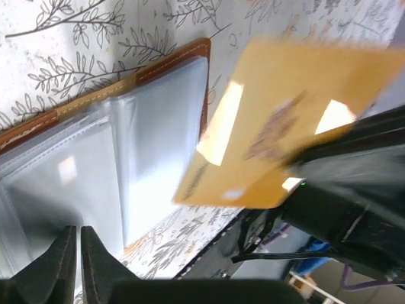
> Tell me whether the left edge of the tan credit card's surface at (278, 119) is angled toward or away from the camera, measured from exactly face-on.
toward
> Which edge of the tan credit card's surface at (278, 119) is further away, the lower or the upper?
lower
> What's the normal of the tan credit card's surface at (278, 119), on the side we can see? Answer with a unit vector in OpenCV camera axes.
[0.27, 0.67, -0.69]
